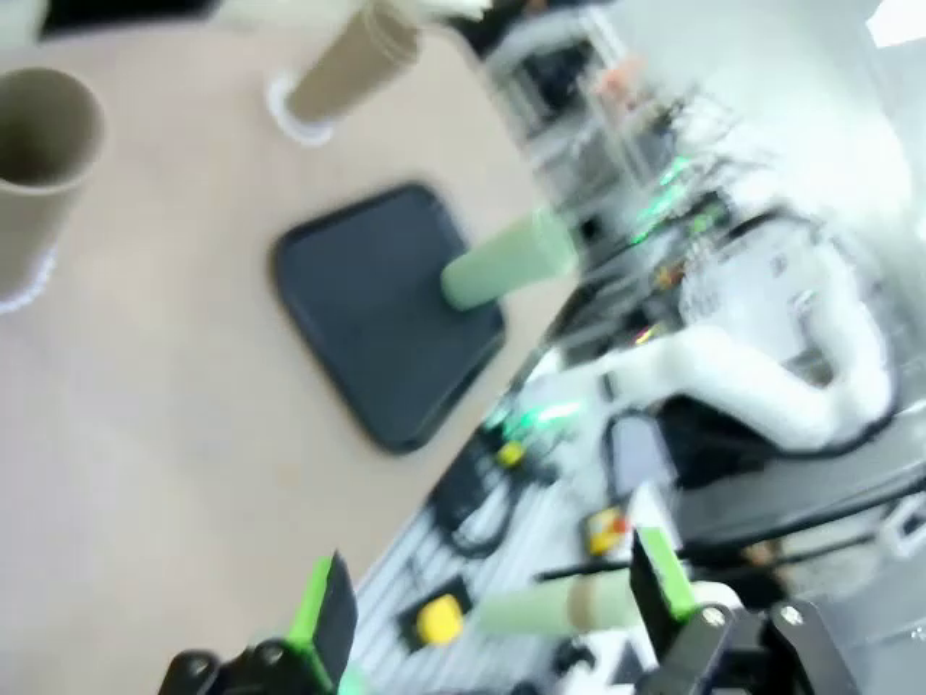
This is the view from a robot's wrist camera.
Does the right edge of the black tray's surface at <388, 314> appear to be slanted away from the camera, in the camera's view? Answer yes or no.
Yes
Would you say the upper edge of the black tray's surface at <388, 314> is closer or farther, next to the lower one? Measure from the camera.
Farther
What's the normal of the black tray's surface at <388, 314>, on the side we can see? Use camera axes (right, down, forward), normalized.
[0.77, -0.29, -0.56]
